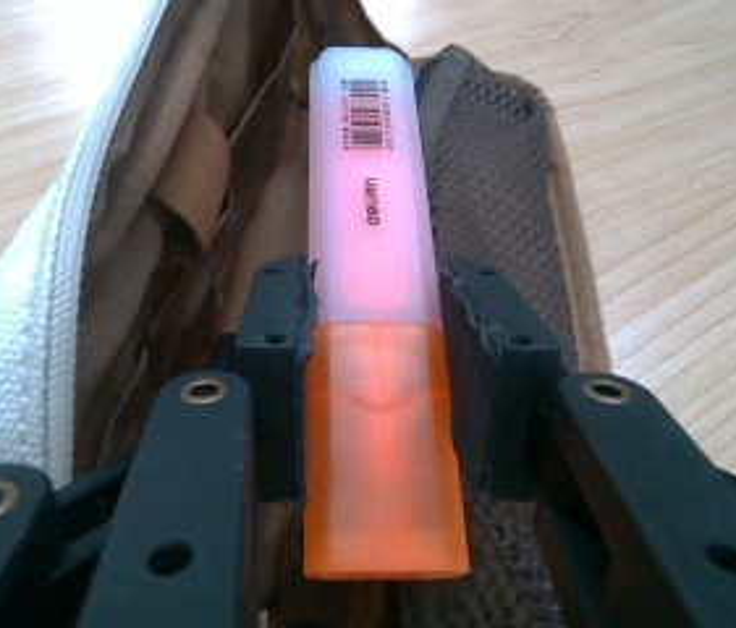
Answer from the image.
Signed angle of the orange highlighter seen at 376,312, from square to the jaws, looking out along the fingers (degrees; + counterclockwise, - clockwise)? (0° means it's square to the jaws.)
3
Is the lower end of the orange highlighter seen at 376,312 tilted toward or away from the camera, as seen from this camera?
Toward
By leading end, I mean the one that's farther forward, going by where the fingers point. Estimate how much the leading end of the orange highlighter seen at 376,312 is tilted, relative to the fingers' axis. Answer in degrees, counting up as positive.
51
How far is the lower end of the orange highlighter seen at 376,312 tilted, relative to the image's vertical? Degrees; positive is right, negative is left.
4
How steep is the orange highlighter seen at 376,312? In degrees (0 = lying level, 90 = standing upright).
15°
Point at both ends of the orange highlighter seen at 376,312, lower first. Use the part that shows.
394,579 and 357,45
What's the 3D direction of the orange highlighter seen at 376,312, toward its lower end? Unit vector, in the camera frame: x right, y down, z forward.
x=0.06, y=0.93, z=-0.36
